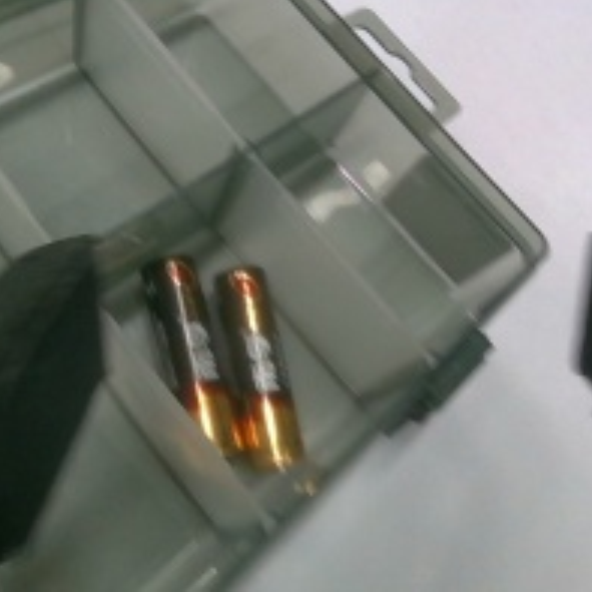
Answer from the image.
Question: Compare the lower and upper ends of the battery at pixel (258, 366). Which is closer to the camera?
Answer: lower

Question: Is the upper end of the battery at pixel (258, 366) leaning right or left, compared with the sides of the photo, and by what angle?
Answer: 11° left

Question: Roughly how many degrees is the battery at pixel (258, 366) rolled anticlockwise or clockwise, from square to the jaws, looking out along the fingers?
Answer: 15° anticlockwise

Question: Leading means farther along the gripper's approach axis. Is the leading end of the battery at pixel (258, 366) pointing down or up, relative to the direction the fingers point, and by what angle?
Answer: 51° up

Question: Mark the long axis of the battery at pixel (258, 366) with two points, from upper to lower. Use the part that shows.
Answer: (238, 268) and (279, 469)

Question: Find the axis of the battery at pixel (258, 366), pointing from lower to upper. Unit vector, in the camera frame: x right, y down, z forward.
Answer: [-0.22, -0.94, 0.26]

